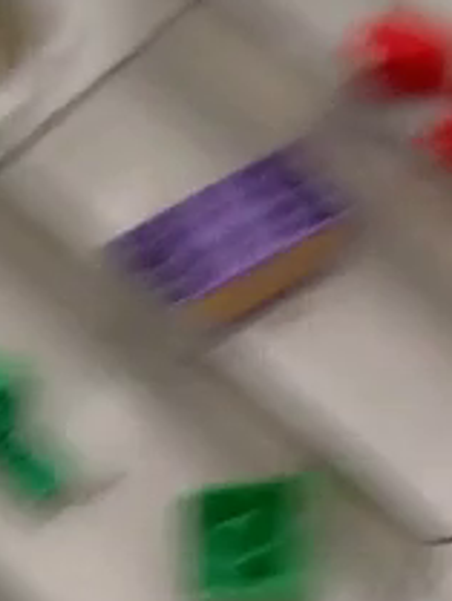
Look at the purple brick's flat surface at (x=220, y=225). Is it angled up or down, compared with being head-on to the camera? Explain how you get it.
Normal (right, down, forward): (-0.17, -0.56, -0.81)
Result: up
